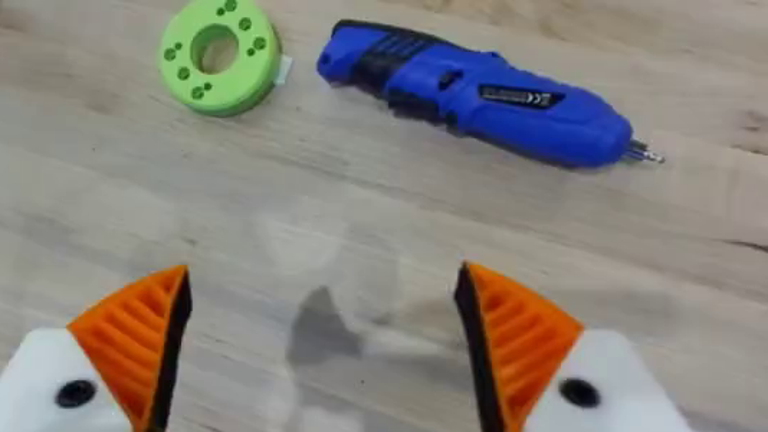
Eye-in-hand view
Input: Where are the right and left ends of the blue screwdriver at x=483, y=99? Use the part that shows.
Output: x=660, y=165 and x=324, y=40
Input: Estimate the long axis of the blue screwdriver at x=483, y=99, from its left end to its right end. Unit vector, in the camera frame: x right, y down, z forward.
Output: (0.91, 0.40, -0.12)
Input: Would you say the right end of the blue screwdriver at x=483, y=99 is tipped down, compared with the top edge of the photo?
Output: Yes.
